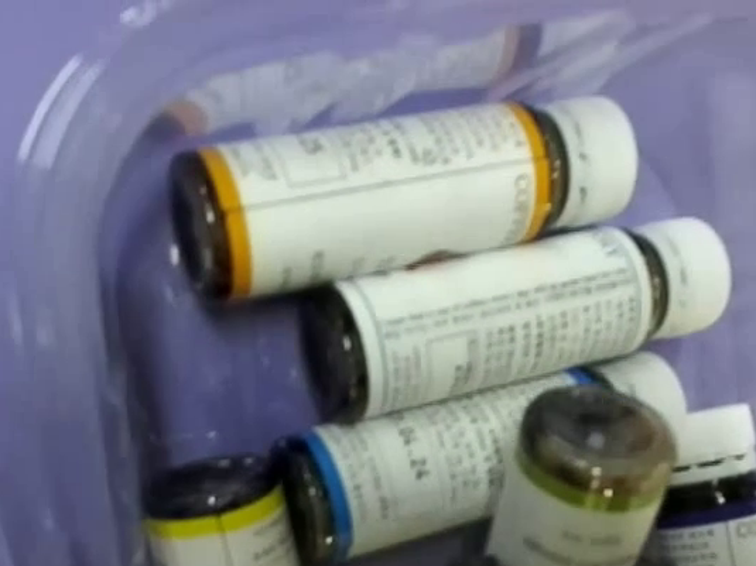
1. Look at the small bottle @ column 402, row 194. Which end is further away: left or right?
right
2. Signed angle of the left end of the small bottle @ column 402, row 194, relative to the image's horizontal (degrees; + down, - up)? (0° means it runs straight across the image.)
10
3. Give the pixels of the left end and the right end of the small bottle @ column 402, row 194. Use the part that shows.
column 174, row 234 and column 637, row 153
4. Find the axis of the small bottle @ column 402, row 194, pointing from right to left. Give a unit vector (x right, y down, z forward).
[-0.92, 0.18, -0.36]
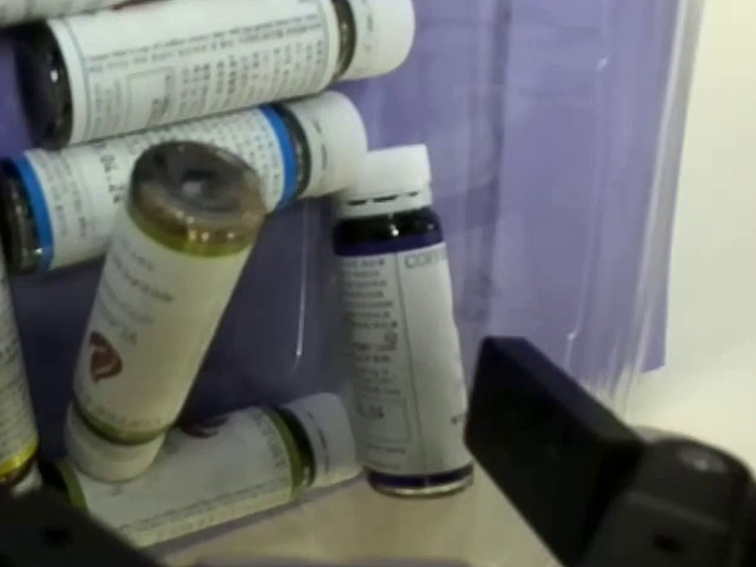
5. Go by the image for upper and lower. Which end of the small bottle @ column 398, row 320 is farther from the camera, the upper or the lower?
lower
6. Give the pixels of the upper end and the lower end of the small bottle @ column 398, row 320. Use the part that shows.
column 375, row 151 and column 421, row 495
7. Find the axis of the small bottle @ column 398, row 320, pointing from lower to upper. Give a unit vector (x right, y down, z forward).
[-0.12, -0.98, -0.15]
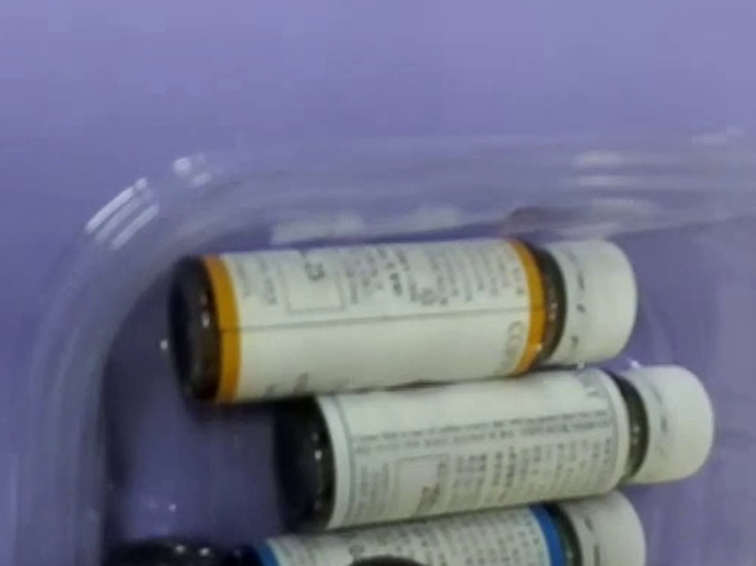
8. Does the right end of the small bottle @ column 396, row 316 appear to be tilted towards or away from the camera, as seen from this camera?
away
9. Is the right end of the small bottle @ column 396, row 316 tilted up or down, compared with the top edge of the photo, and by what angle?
up by 4°
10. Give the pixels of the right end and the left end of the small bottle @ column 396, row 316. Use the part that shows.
column 636, row 298 and column 170, row 333
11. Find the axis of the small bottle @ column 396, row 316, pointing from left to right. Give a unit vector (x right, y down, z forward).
[0.92, -0.05, 0.39]
